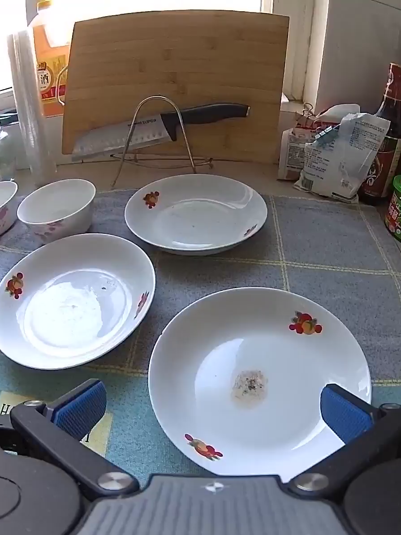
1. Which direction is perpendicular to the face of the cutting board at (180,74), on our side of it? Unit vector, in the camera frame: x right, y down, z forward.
(-0.16, 0.34, -0.93)
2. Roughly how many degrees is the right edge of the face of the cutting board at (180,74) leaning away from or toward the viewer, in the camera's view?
Toward the viewer by 13°.
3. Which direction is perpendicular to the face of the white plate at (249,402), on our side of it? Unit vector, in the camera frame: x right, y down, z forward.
(0.00, -0.73, -0.68)
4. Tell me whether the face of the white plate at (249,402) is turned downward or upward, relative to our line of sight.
Upward.
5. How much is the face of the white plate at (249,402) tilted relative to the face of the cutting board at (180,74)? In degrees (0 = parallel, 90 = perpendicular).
68°.
